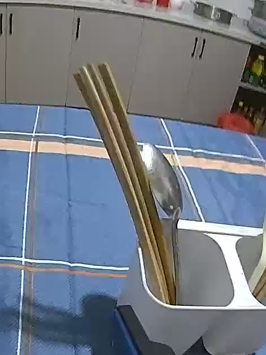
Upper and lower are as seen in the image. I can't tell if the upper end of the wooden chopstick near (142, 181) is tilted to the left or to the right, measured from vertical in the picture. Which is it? Left
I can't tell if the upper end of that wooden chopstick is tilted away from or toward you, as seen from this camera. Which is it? Toward
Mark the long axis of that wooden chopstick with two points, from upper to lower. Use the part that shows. (98, 63) and (175, 302)
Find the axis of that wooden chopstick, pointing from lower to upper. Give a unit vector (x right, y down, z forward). (-0.30, -0.92, -0.26)
